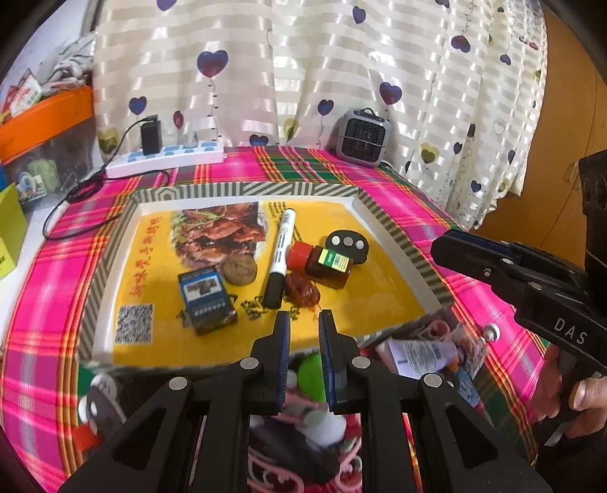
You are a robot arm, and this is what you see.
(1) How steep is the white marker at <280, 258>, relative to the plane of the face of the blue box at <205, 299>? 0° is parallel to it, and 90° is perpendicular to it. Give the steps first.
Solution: Ends: lower <271, 309>; upper <289, 208>
Axis, upper to lower (right, down, forward): x=-0.05, y=0.65, z=-0.76
Other normal: x=0.16, y=-0.73, z=-0.66
Result: 1°
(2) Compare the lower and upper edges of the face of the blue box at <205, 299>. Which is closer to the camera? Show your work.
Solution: Normal (right, down, forward): x=0.16, y=-0.73, z=-0.66
Result: lower
